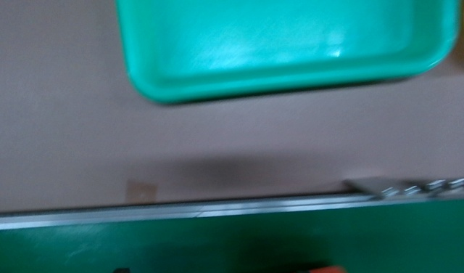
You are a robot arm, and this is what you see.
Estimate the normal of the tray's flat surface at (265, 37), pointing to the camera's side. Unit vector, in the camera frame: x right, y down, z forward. (-0.05, 0.02, -1.00)
